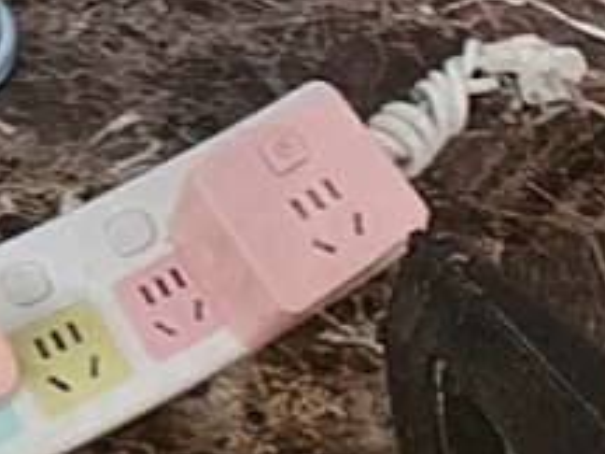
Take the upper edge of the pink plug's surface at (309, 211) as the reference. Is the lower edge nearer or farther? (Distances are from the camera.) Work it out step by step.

Normal (right, down, forward): x=0.25, y=-0.30, z=-0.92
Result: nearer

